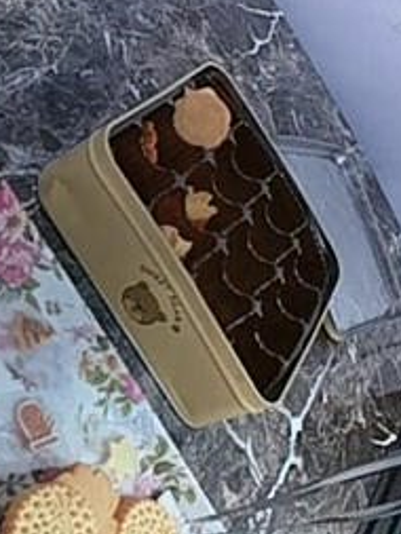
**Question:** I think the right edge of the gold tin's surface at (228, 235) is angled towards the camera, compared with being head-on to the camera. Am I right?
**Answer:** Nope

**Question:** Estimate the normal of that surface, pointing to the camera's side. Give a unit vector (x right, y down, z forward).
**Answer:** [0.73, -0.35, -0.59]

